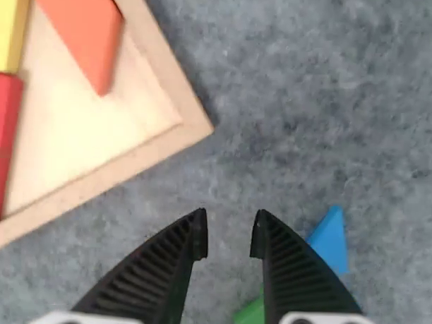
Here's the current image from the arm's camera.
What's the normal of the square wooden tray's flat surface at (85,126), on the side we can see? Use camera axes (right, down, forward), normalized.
(-0.02, 0.23, -0.97)
